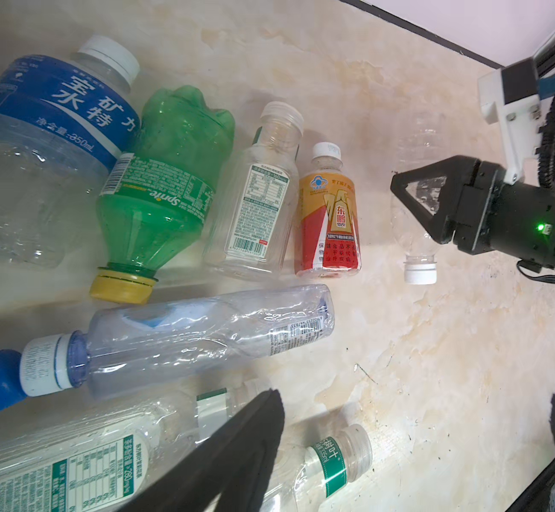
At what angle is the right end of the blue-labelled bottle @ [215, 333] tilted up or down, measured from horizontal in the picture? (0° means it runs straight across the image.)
Up by 12 degrees

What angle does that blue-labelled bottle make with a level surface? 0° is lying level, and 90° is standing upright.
4 degrees

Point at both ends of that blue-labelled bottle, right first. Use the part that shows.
[333, 308] and [19, 374]

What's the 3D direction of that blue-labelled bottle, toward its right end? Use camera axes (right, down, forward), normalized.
x=0.99, y=-0.09, z=0.12

